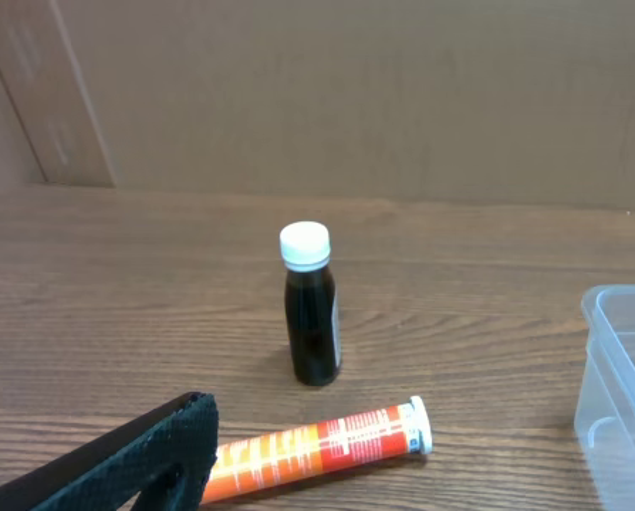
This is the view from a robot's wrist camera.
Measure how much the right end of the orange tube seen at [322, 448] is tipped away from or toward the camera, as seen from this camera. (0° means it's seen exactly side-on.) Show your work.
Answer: Ends: right [428, 422]; left [200, 477]
Axis, left to right (right, down, forward): x=0.99, y=-0.15, z=0.01
Result: toward the camera by 3°
